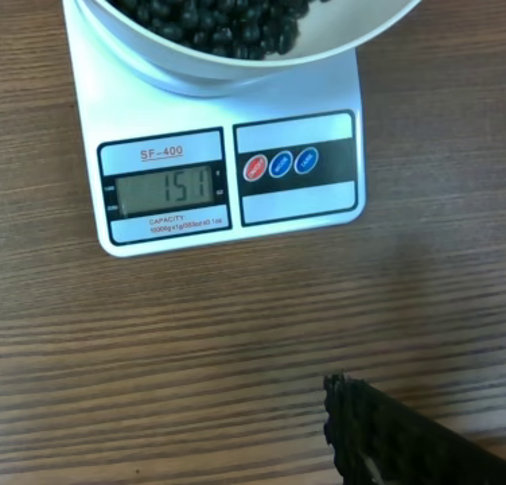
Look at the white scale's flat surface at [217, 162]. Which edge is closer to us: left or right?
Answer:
left
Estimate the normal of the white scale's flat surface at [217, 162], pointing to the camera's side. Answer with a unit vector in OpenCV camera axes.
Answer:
[0.32, 0.15, -0.94]
